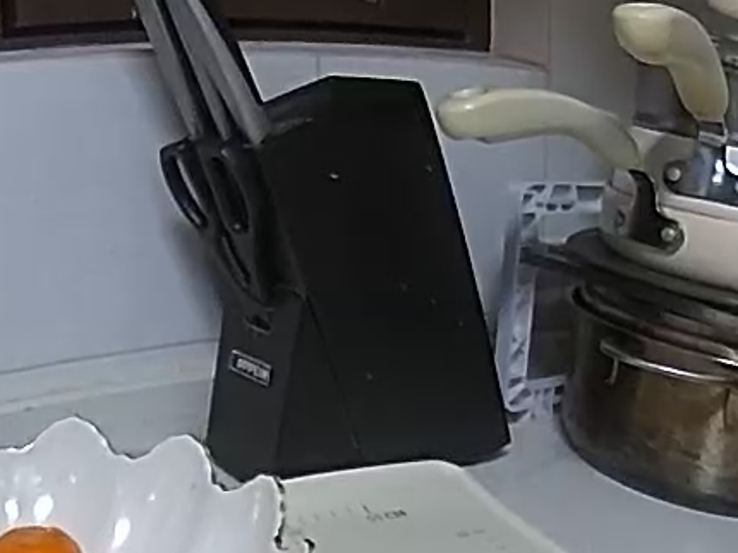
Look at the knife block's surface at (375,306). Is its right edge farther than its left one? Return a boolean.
true

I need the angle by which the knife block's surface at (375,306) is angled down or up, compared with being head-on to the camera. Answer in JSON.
{"direction": "down", "degrees": 15}

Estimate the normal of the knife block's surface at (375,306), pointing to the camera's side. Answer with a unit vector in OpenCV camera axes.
x=0.54, y=0.19, z=-0.82

